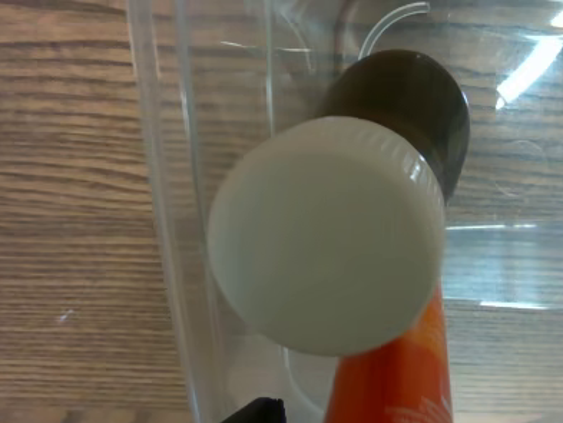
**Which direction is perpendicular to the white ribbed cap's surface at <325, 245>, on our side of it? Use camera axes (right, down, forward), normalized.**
[-0.30, 0.25, -0.92]

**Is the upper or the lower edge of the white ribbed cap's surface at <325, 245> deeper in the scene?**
Lower.

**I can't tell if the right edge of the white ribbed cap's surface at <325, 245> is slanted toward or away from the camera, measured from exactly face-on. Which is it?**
Toward.

